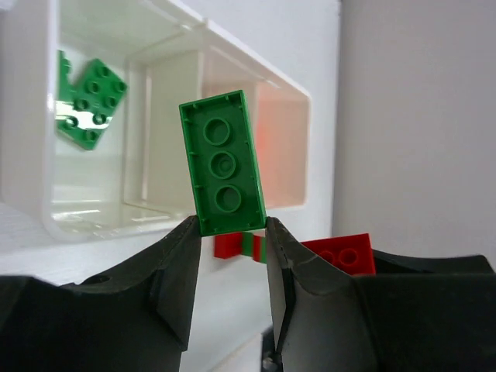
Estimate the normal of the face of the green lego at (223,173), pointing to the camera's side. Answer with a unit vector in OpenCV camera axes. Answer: x=-0.21, y=0.03, z=-0.98
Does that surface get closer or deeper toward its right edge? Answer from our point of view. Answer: Closer.
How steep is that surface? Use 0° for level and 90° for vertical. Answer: 69°.
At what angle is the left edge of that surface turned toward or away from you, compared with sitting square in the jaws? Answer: 12° away.
